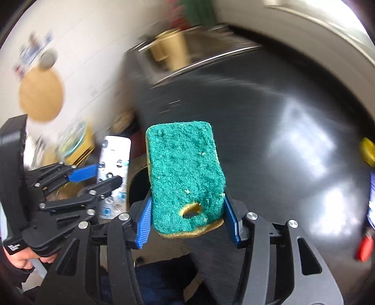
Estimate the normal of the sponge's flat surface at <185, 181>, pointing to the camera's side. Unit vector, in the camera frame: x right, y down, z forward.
(0.04, -0.45, -0.89)
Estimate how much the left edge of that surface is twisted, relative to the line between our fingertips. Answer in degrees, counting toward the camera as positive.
3
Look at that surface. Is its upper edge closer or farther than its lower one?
farther
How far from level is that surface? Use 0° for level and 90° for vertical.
18 degrees
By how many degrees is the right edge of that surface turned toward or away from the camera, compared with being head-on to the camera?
away by 2 degrees
